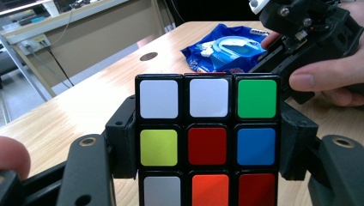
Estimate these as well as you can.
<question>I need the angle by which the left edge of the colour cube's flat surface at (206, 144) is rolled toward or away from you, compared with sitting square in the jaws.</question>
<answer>Away by 2 deg</answer>
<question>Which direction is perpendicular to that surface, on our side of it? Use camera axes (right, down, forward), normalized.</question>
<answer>(-0.03, 0.01, -1.00)</answer>
